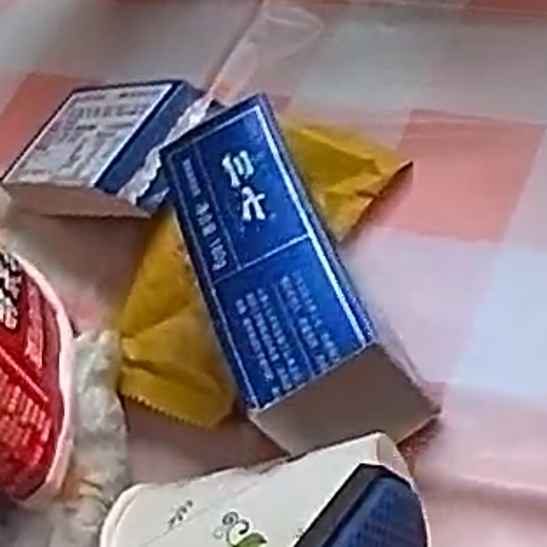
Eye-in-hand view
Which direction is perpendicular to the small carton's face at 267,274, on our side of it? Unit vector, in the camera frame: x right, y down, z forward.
x=-0.33, y=-0.59, z=-0.74
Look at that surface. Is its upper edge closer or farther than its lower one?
farther
